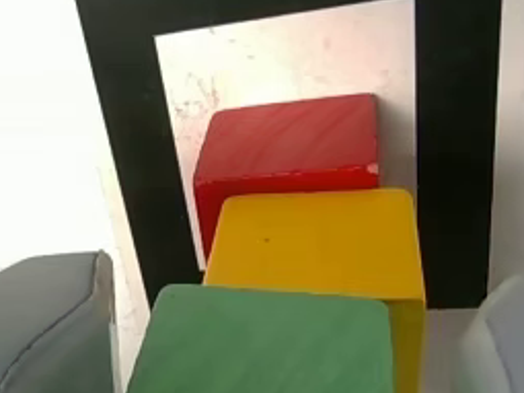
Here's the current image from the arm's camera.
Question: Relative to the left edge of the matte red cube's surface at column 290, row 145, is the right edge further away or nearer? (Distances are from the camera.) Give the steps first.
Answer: Normal (right, down, forward): (-0.14, -0.86, -0.50)
Result: Nearer

